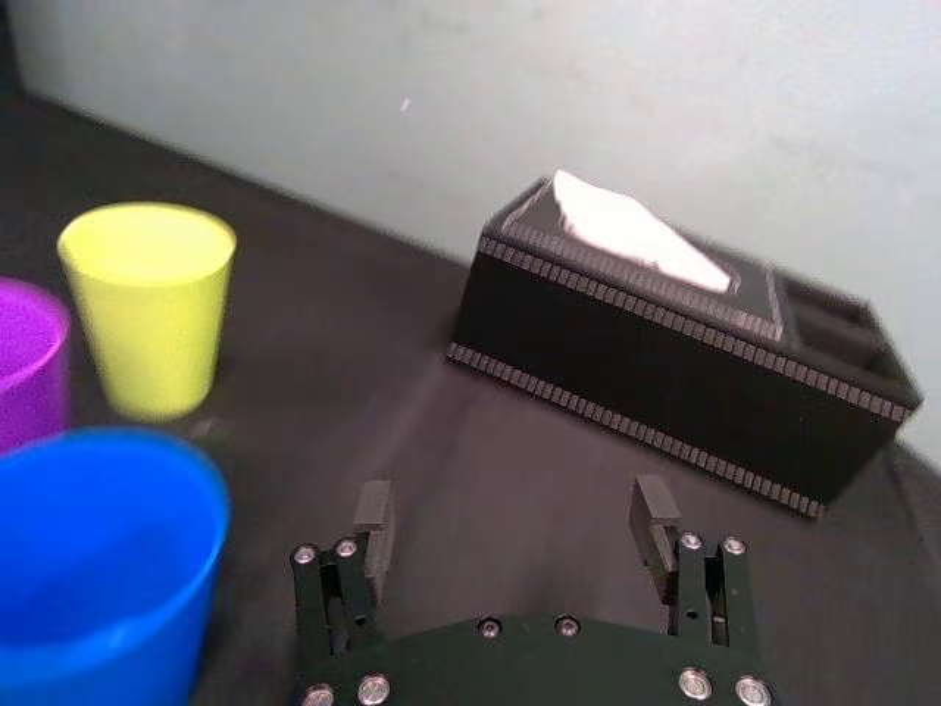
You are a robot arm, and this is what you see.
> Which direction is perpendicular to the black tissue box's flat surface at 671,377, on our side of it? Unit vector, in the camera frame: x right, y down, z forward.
(-0.36, 0.48, -0.80)
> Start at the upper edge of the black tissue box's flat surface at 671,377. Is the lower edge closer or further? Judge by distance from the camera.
further
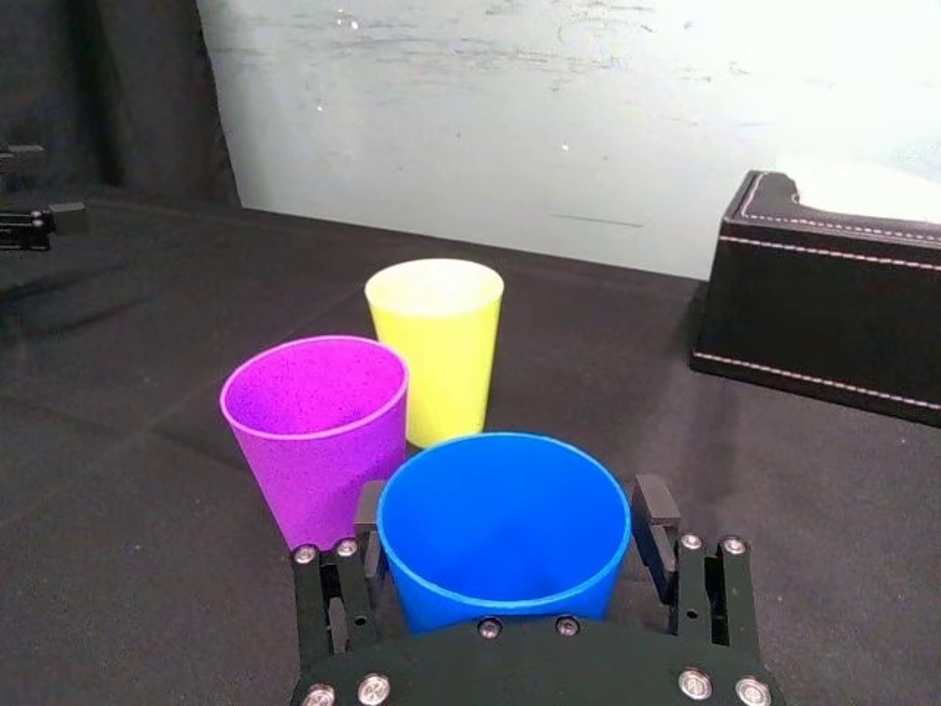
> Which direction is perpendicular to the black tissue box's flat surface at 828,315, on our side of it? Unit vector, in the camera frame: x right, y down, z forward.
(-0.48, 0.47, -0.74)
